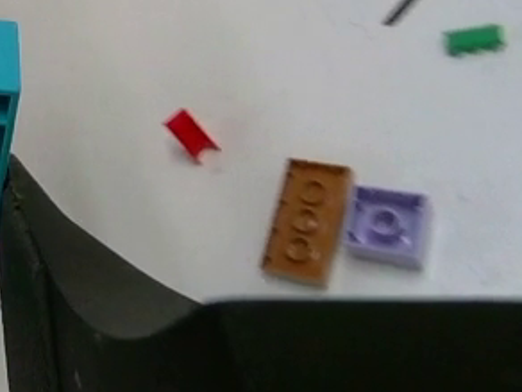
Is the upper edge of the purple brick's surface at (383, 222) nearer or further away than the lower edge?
Further away
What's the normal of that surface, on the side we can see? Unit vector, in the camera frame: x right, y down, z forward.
x=-0.26, y=-0.26, z=-0.93
